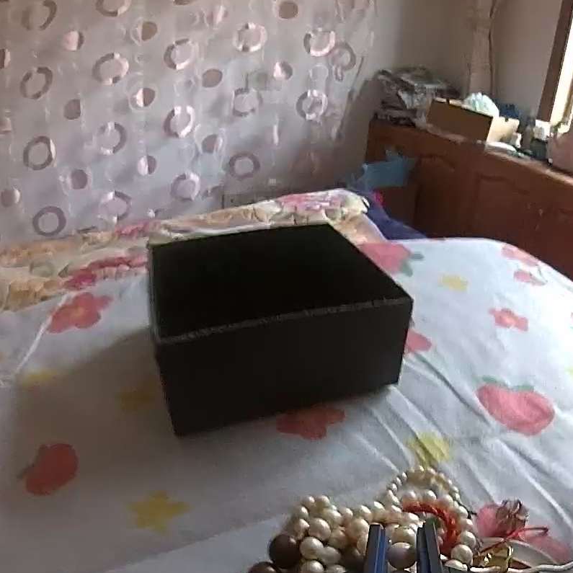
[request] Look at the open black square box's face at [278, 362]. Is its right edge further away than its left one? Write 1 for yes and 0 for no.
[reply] 1
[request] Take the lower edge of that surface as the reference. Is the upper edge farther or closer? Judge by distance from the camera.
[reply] Closer
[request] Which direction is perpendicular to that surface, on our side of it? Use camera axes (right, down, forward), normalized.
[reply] x=0.29, y=0.43, z=-0.86
